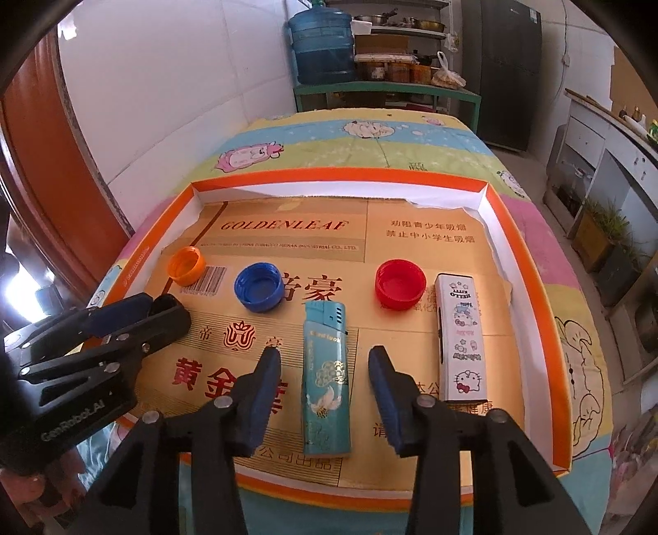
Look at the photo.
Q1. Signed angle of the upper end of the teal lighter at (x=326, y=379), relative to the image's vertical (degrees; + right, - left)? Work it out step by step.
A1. Ends: upper (x=325, y=300); lower (x=326, y=456)
Result: -1

